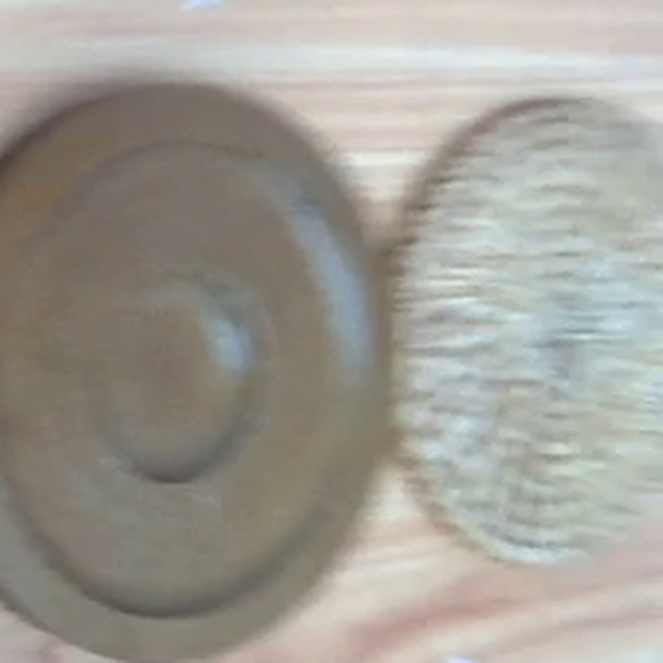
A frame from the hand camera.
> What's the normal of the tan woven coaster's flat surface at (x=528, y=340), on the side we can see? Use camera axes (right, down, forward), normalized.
x=0.74, y=0.03, z=-0.67
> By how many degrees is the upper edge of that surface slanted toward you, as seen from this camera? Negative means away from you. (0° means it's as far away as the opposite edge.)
4
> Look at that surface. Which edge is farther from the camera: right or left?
The right edge.
